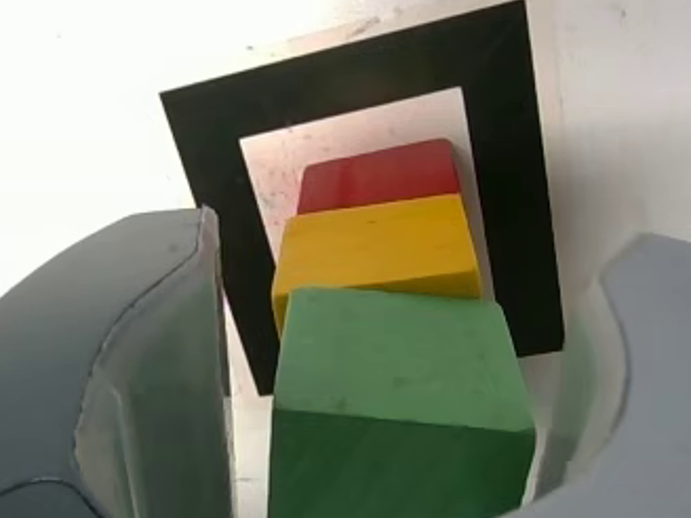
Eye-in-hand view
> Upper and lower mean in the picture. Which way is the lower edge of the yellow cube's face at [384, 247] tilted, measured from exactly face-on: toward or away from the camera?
toward
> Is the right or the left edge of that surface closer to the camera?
right
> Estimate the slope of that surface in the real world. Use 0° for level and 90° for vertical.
90°
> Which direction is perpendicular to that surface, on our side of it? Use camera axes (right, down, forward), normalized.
[-0.13, -0.88, -0.46]
